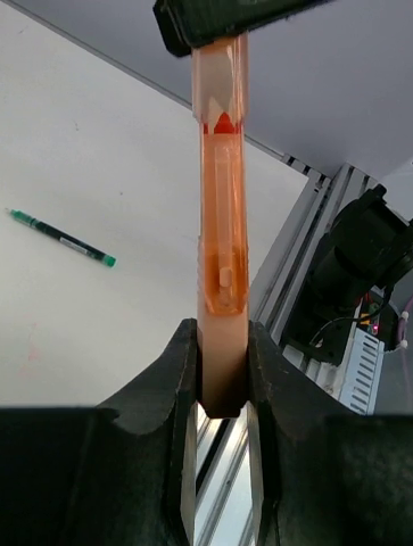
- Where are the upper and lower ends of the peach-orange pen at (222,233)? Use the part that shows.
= (219,35) and (226,416)
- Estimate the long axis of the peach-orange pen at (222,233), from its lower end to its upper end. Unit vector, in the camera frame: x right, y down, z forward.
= [-0.02, -0.98, -0.19]
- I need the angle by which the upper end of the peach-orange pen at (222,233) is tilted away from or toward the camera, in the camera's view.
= toward by 7°
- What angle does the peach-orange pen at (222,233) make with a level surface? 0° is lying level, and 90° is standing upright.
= 47°
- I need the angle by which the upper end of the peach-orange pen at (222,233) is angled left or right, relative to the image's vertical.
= left by 1°
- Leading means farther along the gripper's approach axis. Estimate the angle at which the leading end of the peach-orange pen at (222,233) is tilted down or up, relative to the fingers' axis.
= up by 52°
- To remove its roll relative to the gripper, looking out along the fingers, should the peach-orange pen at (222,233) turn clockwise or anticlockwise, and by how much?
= turn it clockwise by 2°
